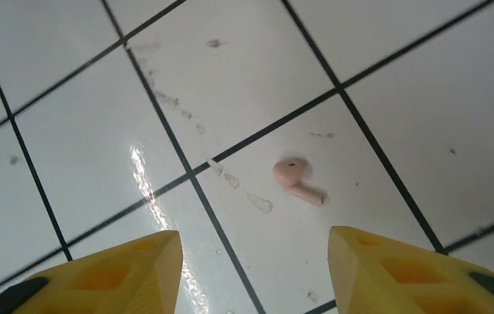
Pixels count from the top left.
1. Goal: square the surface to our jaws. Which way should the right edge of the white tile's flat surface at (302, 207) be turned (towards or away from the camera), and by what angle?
Turn it away from the camera by 11°.
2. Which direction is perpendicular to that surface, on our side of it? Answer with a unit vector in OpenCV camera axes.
(-0.20, 0.01, -0.98)
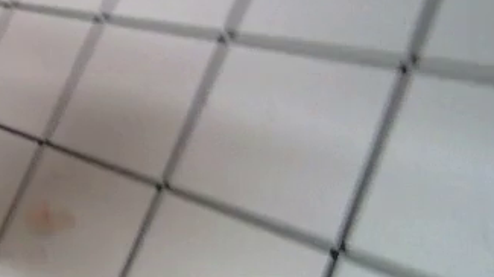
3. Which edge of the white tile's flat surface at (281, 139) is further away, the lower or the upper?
The upper edge.
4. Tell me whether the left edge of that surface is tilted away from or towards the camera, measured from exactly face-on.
Away from the camera.
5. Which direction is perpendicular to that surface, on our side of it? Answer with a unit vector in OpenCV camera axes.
(-0.32, -0.35, -0.88)
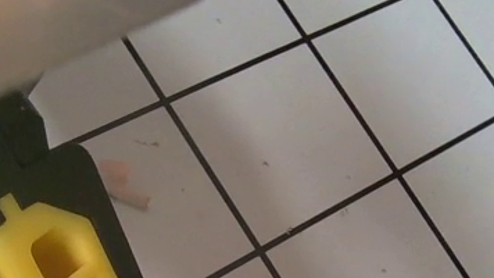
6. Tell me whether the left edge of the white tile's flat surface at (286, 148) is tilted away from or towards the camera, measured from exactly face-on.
Towards the camera.
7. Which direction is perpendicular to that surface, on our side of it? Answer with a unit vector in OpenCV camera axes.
(0.22, -0.50, -0.84)
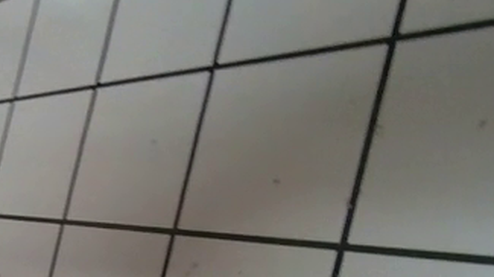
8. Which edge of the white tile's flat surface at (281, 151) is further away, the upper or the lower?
The upper edge.
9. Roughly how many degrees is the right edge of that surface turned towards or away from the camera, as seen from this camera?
Towards the camera by 29°.
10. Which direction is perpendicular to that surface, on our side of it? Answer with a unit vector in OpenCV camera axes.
(-0.50, -0.36, -0.78)
